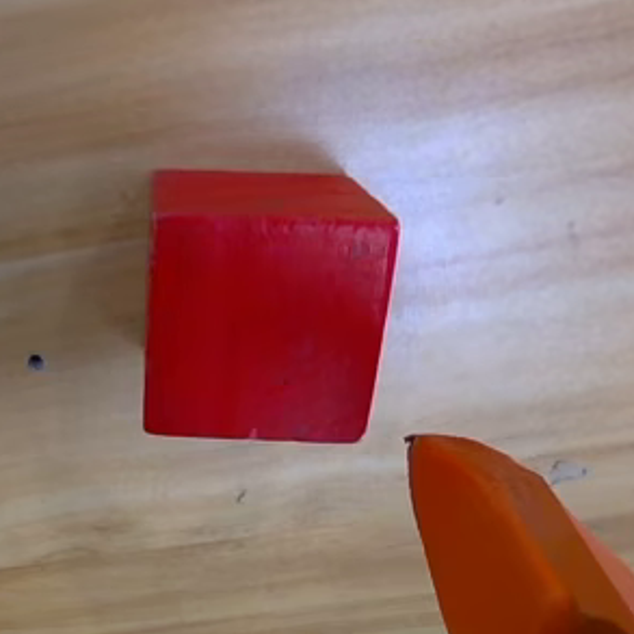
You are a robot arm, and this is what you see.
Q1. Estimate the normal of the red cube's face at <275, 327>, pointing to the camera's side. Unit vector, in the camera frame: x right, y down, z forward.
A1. (0.16, 0.32, -0.93)

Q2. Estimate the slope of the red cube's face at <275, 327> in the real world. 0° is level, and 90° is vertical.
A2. 1°

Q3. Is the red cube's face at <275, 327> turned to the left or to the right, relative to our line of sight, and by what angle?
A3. to the right by 7°

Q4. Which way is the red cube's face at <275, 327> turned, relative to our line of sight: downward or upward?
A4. downward

